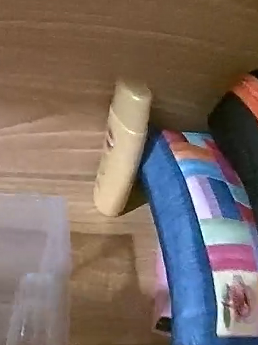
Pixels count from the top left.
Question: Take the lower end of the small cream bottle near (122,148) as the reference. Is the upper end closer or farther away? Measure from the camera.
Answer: closer

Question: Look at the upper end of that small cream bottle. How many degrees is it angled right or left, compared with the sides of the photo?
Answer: 12° right

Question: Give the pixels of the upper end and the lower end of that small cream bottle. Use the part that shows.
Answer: (134,80) and (105,215)

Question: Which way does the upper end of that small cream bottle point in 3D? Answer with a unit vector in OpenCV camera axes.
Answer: (0.24, -0.80, -0.55)

